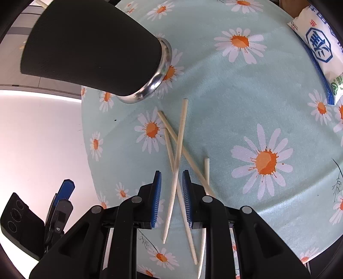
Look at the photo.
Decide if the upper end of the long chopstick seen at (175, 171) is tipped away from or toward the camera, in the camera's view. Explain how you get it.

Ends: upper (185, 98); lower (164, 243)
Axis, lower to upper (right, down, forward): [0.12, -0.99, -0.08]
Result: Toward the camera.

